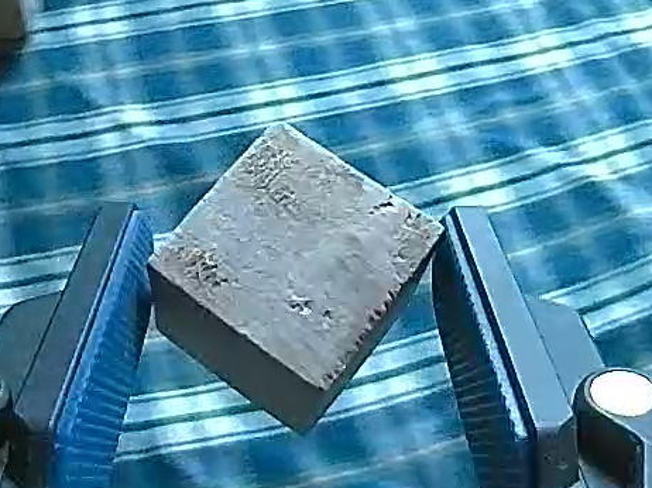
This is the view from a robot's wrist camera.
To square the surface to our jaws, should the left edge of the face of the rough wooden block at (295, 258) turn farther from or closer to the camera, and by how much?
Turn it 2 degrees farther from the camera.
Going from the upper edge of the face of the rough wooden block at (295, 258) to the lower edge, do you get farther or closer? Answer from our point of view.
Closer.
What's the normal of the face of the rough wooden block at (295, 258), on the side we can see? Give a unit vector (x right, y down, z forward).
(0.08, -0.43, -0.90)
